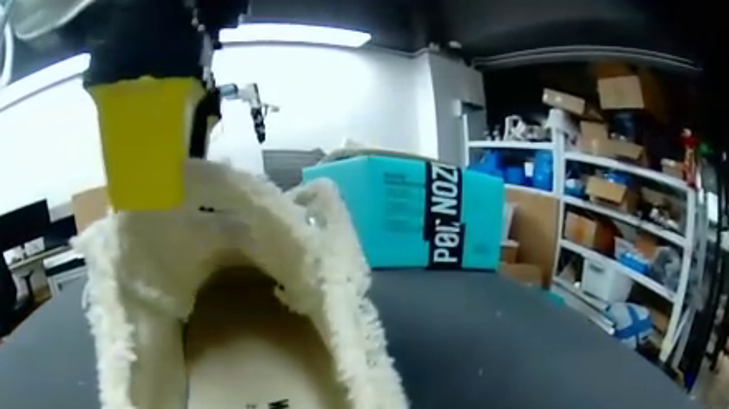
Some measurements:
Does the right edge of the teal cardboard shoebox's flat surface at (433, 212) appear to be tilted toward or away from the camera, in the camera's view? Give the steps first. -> Normal (right, down, forward): x=0.38, y=0.07, z=-0.92
Result: away
